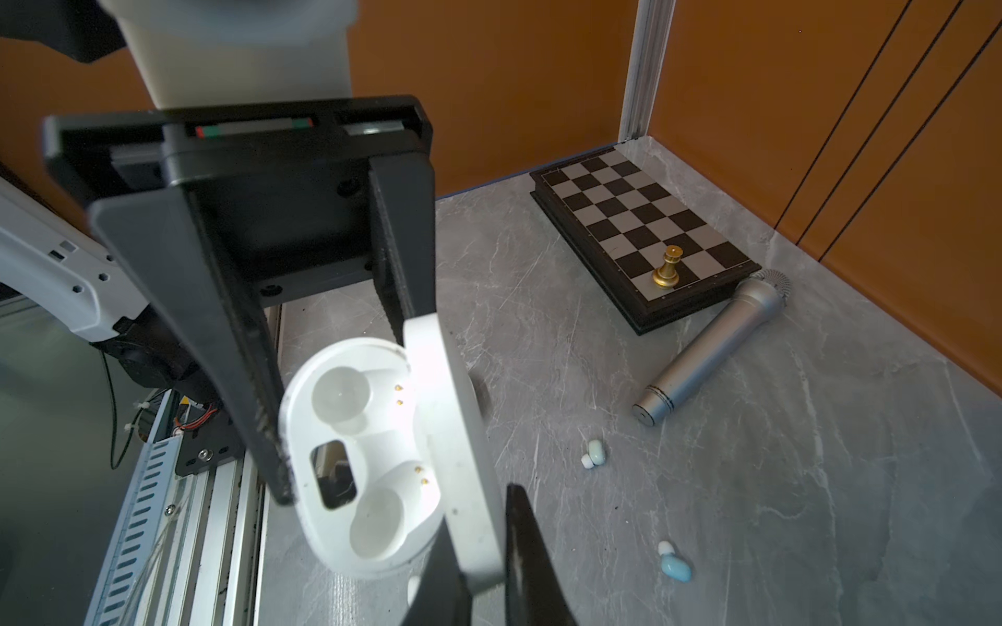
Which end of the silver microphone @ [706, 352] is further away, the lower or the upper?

the upper end

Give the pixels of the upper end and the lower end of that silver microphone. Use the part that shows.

[784, 274] and [639, 420]

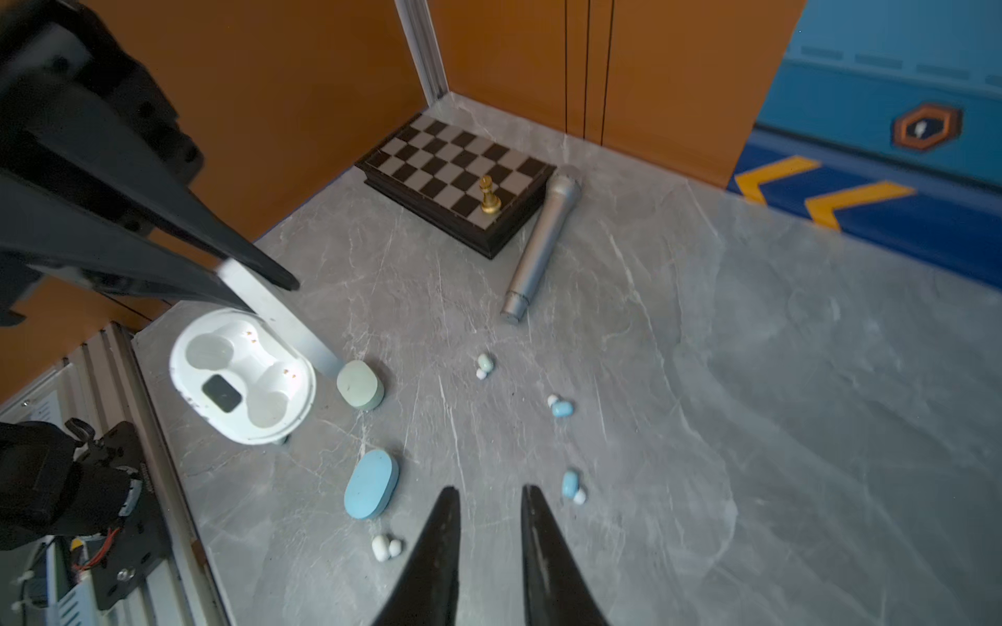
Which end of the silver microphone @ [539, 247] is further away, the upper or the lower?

the upper end

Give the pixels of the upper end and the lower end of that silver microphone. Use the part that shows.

[573, 166] and [507, 321]

